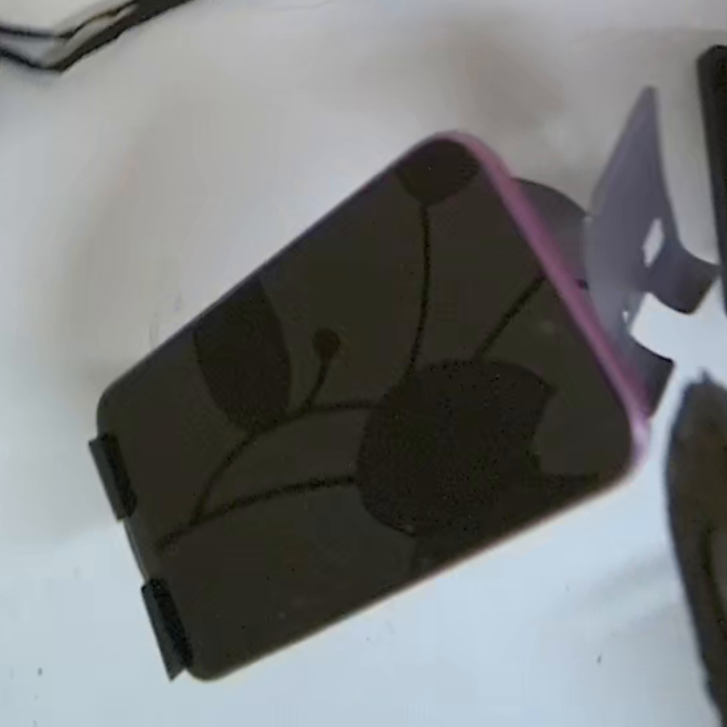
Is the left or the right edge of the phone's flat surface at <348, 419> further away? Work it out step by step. Normal (right, down, forward): x=-0.54, y=0.25, z=-0.80
Result: Left.
